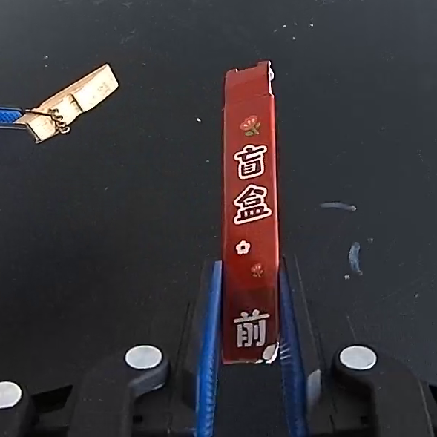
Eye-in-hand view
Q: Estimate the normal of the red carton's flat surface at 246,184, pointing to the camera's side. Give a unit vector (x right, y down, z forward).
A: (-0.42, -0.38, -0.82)
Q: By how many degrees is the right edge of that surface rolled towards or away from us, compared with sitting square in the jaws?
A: Towards us by 22°.
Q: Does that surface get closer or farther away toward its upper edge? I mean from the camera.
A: Farther away.
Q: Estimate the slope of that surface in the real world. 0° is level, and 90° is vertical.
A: 17°.
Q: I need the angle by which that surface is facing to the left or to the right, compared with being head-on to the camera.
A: To the left by 24°.
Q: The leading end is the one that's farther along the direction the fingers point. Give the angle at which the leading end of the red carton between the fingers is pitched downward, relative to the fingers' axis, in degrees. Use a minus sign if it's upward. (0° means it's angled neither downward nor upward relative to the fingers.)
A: -45
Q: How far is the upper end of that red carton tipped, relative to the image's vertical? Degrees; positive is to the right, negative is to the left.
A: 0
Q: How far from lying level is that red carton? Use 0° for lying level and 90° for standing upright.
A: 4°.
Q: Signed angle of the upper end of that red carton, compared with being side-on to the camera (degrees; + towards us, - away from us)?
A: -27
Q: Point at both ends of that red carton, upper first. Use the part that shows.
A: 248,60 and 248,364
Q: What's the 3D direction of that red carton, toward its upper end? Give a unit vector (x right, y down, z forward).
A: (0.03, -0.92, 0.39)
